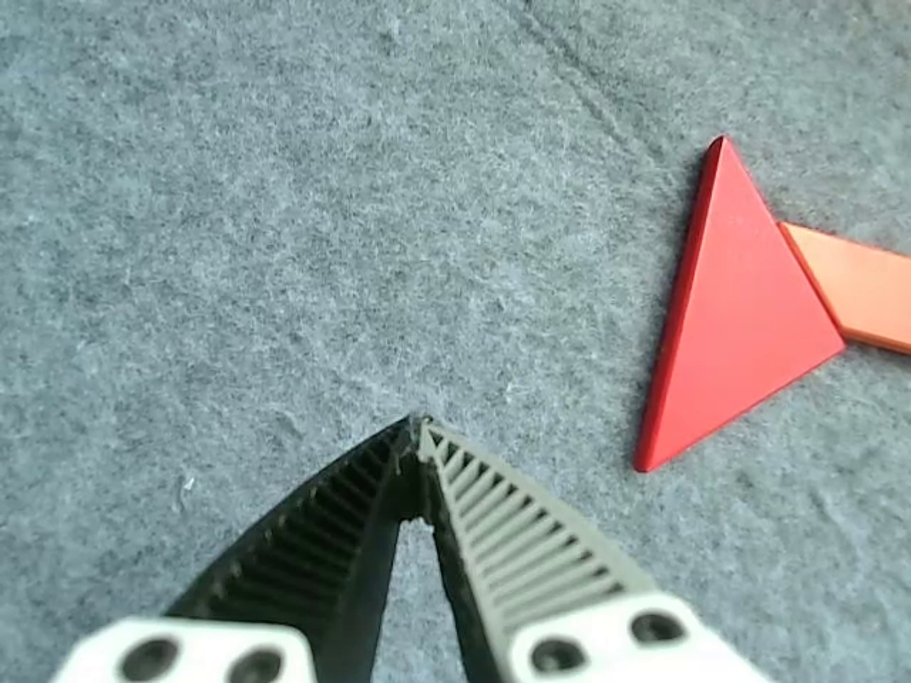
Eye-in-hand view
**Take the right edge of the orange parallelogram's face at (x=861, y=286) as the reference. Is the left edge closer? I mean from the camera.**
Yes

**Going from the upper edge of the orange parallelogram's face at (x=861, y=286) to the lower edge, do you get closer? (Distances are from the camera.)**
Yes

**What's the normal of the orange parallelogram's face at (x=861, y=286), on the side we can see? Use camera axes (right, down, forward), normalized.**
(0.13, -0.12, -0.98)

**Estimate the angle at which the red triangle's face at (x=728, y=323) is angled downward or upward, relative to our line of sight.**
Up by 9 degrees

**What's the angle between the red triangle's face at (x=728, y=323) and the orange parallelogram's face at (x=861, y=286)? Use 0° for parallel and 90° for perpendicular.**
1 degree

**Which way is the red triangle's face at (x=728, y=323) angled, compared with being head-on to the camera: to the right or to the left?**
Right

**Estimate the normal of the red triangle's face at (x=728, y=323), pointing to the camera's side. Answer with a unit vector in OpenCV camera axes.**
(0.12, -0.12, -0.99)

